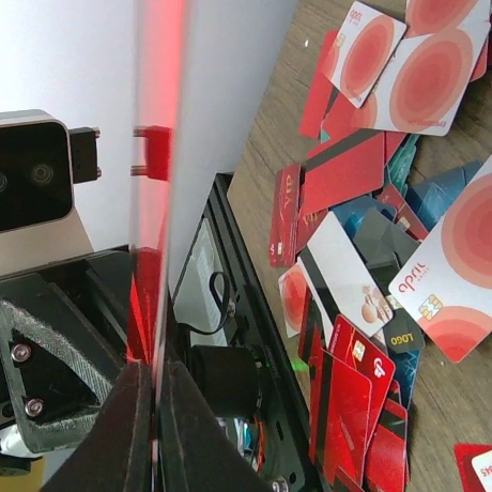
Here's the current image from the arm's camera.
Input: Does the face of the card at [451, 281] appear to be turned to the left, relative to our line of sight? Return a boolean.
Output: True
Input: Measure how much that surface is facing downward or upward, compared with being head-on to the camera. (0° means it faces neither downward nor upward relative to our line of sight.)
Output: 10° upward.
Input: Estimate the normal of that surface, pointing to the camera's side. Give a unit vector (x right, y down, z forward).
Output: (-0.86, -0.18, -0.47)
